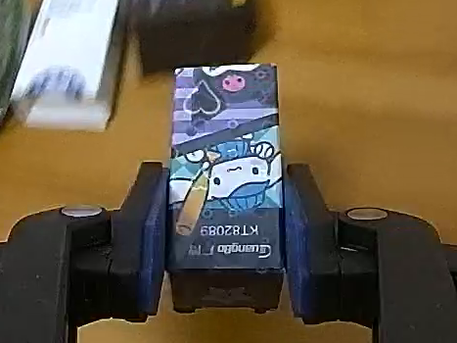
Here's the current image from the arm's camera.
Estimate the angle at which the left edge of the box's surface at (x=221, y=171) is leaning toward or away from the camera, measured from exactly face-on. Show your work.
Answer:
Normal (right, down, forward): [-0.08, -0.60, -0.80]
Result: 6 degrees away
